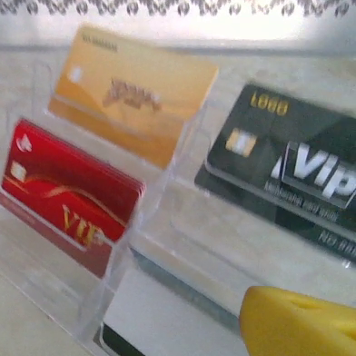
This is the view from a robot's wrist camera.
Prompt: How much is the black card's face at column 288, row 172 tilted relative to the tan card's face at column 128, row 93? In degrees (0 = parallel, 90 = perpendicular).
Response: 3°

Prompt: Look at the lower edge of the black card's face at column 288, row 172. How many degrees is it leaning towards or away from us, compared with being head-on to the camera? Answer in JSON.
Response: {"direction": "towards", "degrees": 4}

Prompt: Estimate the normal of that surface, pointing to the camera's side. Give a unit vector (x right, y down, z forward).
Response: [-0.24, -0.06, -0.97]

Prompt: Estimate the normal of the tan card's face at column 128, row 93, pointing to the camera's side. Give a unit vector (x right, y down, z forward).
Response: [-0.25, -0.01, -0.97]

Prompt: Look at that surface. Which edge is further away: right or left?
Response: Left

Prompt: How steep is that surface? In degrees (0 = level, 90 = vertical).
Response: 52°

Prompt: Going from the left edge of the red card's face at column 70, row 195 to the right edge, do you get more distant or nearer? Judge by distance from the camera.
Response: Nearer

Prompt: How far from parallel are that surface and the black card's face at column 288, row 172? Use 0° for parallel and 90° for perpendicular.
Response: 13°

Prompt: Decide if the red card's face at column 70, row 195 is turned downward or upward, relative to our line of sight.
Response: Down

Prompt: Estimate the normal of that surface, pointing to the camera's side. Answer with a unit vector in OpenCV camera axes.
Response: [-0.32, 0.15, -0.93]

